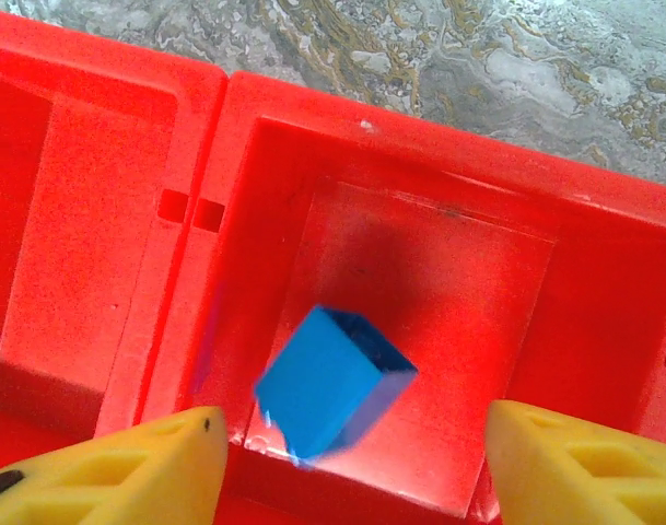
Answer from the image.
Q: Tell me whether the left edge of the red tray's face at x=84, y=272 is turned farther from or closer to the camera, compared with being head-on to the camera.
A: Farther
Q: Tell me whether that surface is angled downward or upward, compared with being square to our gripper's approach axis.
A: Up
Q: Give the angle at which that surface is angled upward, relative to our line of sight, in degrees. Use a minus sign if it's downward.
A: -5
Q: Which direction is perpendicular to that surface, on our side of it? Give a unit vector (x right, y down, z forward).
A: (-0.13, 0.05, -0.99)
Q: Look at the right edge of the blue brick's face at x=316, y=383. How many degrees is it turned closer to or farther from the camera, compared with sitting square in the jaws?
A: Closer by 28°
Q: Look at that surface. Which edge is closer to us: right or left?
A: Right
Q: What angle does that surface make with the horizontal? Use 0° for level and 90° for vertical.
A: 30°
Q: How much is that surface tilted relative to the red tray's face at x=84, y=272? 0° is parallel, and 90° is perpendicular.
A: 30°
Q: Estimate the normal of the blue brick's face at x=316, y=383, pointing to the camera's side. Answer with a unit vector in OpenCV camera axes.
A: (-0.51, -0.27, -0.82)
